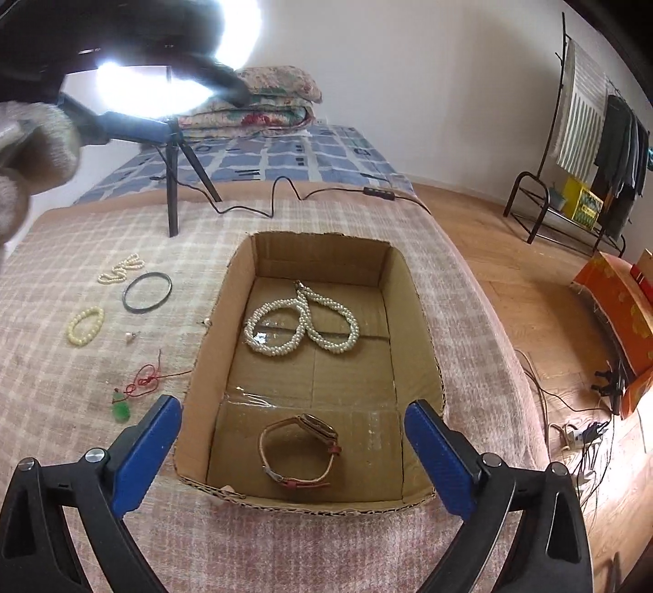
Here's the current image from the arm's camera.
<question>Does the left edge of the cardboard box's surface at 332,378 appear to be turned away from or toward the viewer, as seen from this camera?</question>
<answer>Toward the viewer.</answer>
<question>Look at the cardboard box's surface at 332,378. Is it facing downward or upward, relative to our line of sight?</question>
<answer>Upward.</answer>
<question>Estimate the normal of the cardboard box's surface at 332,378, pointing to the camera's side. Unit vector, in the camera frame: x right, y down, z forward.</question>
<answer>x=0.10, y=-0.71, z=-0.69</answer>
